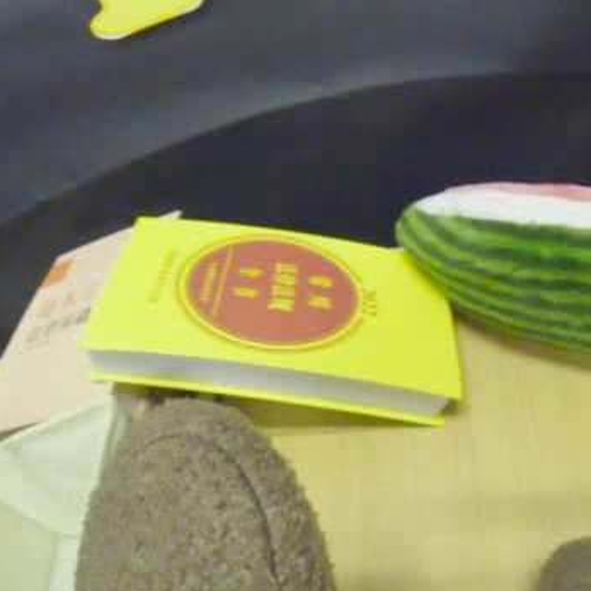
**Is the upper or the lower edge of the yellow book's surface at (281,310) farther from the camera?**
upper

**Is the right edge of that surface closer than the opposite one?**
no

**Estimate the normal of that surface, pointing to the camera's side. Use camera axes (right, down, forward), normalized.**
(0.19, -0.73, -0.65)

